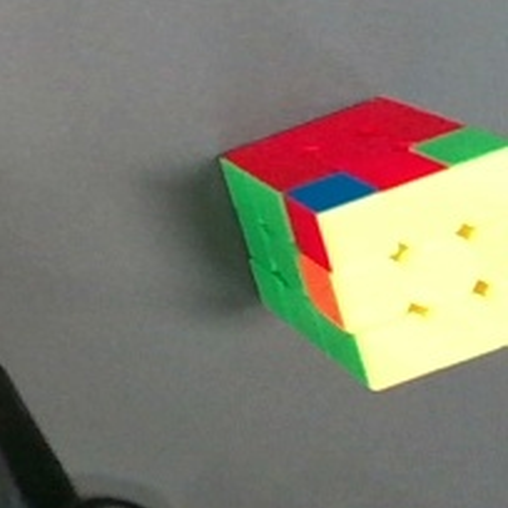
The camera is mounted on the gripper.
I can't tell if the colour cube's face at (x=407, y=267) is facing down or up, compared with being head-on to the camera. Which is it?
Down
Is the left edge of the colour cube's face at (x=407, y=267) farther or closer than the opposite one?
Closer
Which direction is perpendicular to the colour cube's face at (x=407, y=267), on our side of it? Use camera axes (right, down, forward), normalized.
(0.45, 0.34, -0.82)
